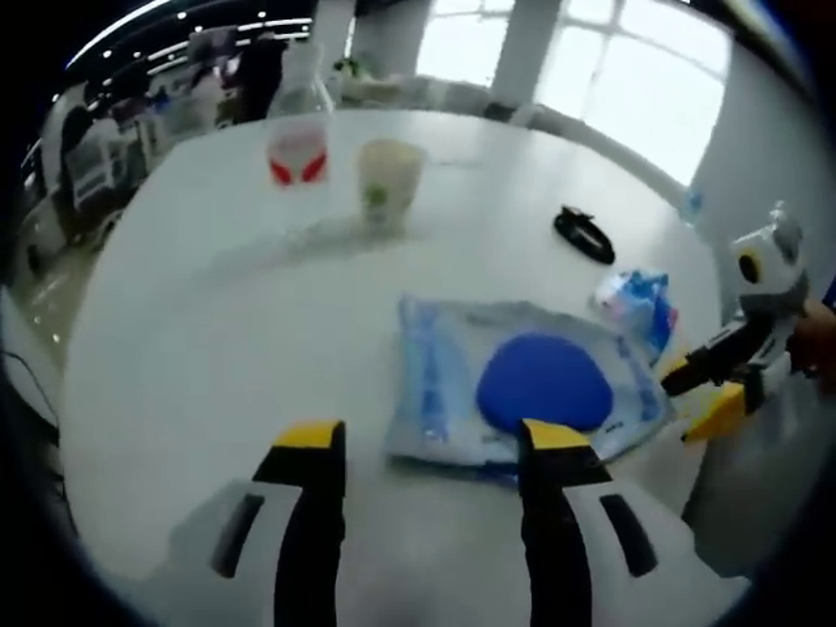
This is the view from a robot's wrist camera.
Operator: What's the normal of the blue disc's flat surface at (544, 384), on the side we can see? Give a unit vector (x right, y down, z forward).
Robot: [0.19, -0.62, -0.76]
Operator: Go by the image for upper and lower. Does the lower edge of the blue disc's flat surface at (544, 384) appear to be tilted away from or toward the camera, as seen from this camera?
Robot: toward
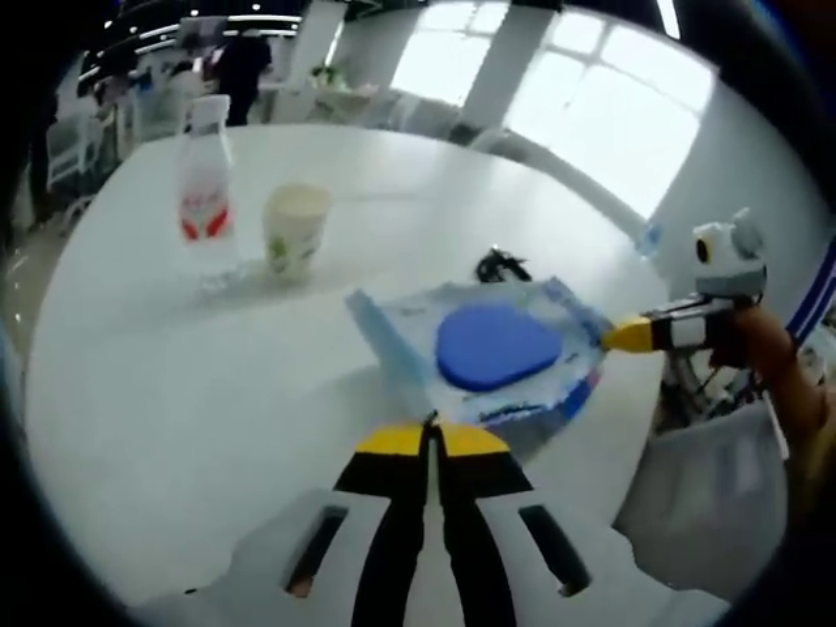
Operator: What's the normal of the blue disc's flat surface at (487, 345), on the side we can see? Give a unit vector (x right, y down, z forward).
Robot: [0.20, -0.75, -0.64]
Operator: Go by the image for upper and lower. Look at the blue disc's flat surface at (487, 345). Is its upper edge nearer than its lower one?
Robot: no
